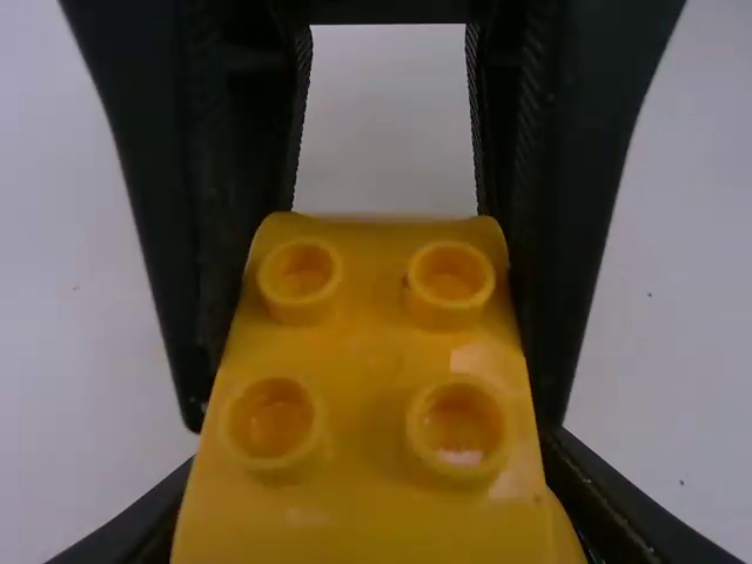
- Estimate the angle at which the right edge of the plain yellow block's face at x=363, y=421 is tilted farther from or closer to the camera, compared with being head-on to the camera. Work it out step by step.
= Normal (right, down, forward): [-0.04, -0.52, -0.86]
Result: Closer to the camera by 4 degrees.
